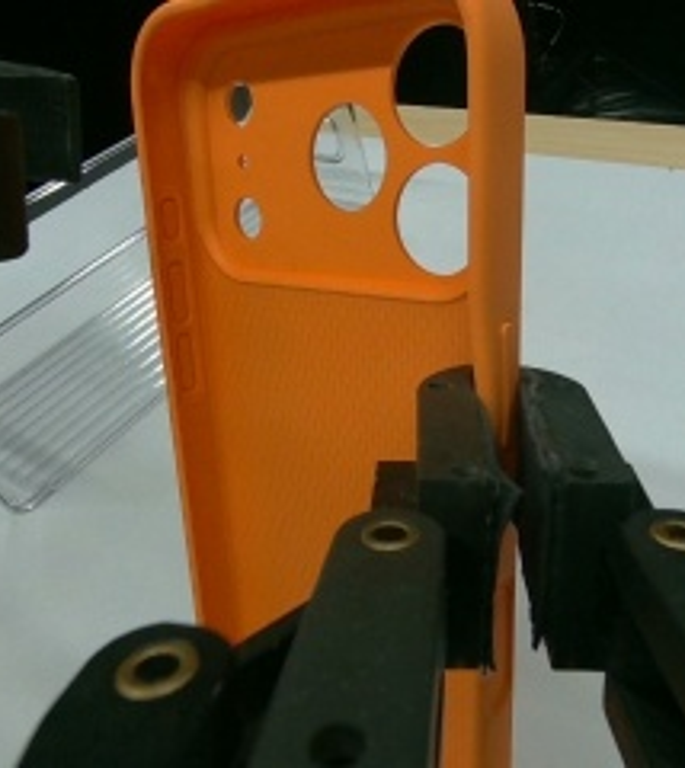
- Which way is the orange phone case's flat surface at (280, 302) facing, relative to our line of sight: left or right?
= Left.
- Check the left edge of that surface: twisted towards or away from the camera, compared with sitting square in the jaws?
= Away.
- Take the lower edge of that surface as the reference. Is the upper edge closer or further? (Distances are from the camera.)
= Closer.
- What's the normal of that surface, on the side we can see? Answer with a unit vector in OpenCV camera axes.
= [-0.57, 0.25, -0.78]
